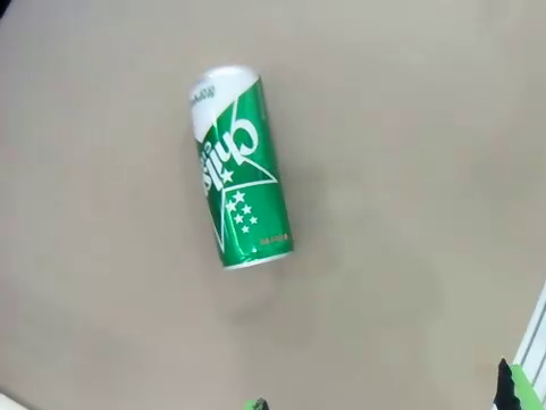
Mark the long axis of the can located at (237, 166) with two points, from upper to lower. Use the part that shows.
(219, 67) and (259, 263)
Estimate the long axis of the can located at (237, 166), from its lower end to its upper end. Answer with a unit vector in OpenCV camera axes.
x=-0.23, y=-0.97, z=0.06
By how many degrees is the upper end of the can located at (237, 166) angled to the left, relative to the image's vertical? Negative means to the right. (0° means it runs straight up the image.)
12
